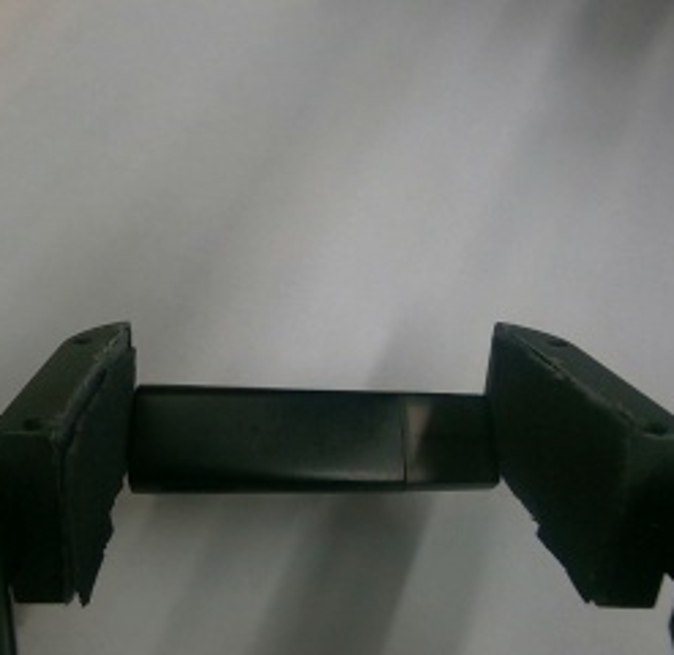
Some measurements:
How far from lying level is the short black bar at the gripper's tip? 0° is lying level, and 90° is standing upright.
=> 1 deg.
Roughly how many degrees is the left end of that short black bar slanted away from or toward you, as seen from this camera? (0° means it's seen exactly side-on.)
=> Toward me by 7 deg.
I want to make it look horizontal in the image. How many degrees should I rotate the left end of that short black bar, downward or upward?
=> 0 deg.
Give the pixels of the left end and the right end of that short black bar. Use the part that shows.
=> (130, 441) and (496, 443)
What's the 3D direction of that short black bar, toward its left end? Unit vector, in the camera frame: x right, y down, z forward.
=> [-0.99, -0.01, -0.16]
